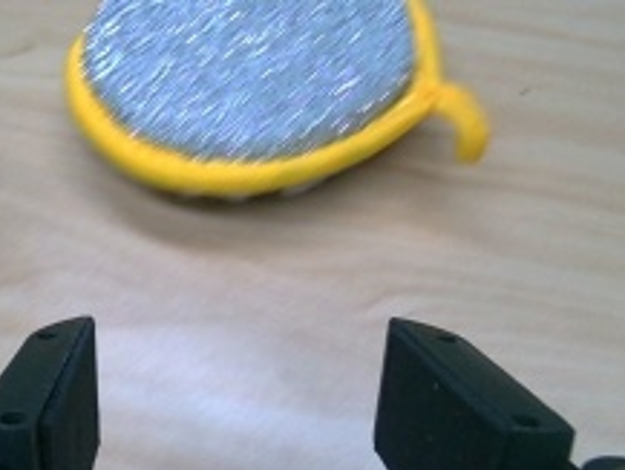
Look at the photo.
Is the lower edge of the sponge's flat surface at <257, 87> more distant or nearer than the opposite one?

nearer

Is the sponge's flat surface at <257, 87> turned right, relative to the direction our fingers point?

nope

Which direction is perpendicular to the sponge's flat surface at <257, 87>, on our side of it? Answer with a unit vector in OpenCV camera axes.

[0.04, -0.55, -0.84]

